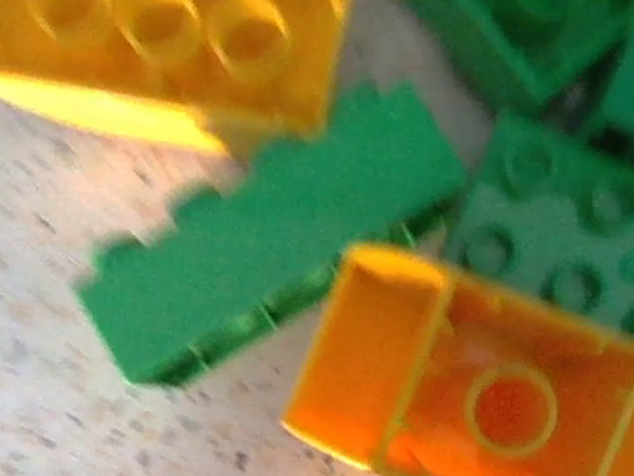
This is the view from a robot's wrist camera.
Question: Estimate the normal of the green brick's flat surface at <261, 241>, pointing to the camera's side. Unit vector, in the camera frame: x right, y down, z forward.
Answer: (-0.05, -0.19, -0.98)

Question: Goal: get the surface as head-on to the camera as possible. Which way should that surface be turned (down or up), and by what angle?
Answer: Turn it down by 11°.

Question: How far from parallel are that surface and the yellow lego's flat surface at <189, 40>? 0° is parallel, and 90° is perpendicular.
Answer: 3°.

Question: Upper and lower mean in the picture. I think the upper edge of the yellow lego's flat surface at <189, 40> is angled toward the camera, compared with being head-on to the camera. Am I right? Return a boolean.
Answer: False

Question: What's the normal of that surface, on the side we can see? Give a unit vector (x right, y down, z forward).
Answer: (-0.05, -0.23, -0.97)

